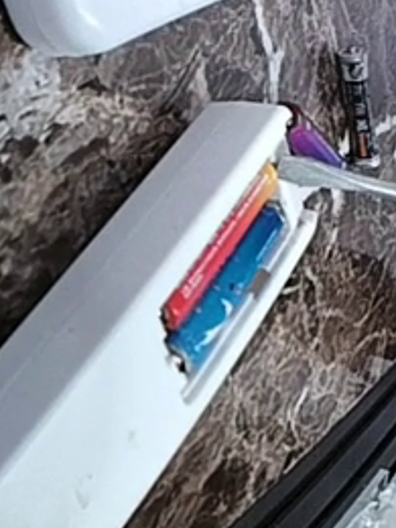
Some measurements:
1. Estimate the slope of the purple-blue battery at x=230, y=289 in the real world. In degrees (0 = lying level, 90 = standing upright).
2°
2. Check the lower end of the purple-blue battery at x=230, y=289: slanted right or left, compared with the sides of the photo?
left
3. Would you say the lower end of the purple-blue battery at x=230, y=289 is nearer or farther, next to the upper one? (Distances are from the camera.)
nearer
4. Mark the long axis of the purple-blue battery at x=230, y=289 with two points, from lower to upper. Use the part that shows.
x=178, y=368 and x=281, y=209
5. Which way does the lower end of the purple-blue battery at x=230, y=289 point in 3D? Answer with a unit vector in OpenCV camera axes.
(-0.48, 0.68, -0.55)
